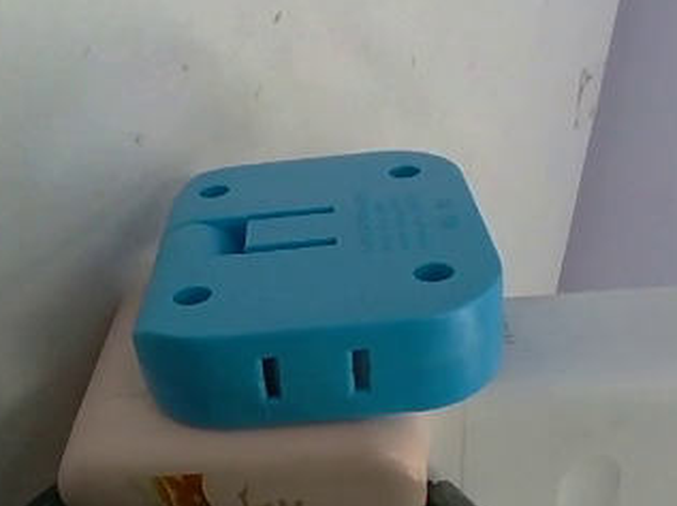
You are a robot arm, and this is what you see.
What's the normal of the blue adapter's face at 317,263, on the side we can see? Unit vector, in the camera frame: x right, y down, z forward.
(-0.06, -0.88, -0.48)
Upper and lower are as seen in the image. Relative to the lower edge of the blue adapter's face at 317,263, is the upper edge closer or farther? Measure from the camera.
farther
